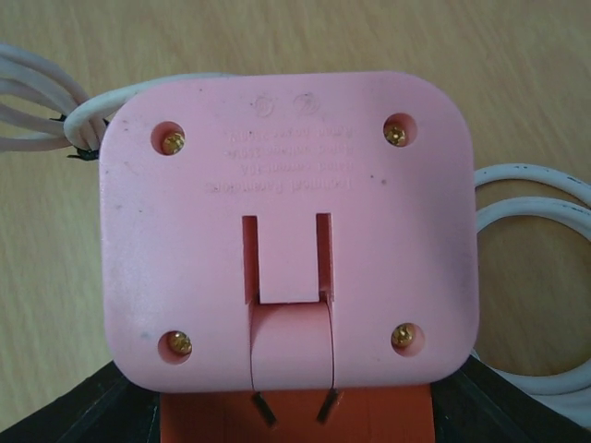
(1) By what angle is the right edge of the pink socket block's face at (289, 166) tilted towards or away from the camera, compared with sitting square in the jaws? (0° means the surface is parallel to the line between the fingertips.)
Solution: 0°
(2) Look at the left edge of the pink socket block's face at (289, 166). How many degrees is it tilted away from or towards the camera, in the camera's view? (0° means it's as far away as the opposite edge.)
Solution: 1° away from the camera
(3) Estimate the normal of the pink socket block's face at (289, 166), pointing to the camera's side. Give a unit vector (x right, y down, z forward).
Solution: (0.01, -0.05, -1.00)
